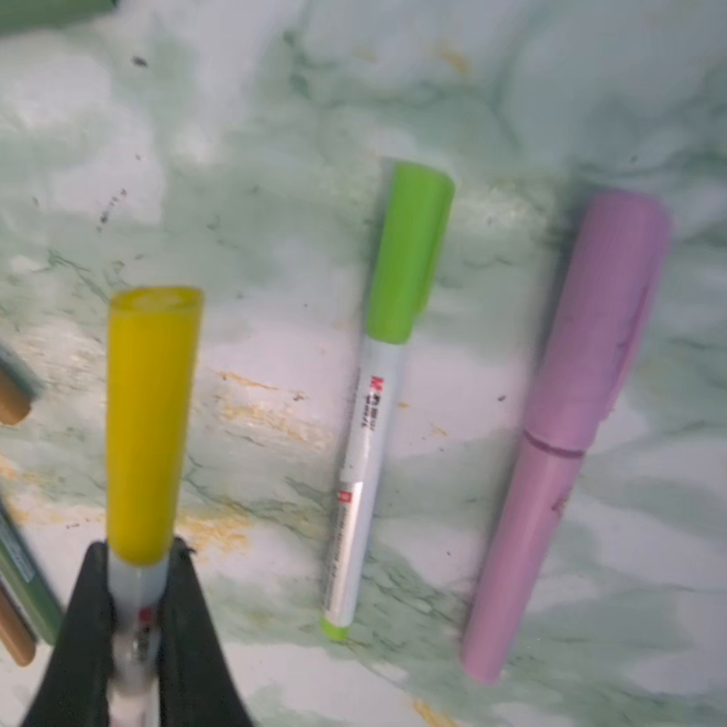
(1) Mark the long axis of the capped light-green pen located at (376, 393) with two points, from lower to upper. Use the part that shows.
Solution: (329, 638) and (421, 161)
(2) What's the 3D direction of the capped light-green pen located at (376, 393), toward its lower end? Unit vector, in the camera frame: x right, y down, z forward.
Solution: [-0.18, 0.91, 0.37]
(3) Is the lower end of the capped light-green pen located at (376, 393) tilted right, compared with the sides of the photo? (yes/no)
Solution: no
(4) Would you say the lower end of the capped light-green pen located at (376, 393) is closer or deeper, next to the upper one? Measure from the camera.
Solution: deeper
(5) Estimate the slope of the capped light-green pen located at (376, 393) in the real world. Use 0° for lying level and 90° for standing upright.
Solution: 1°
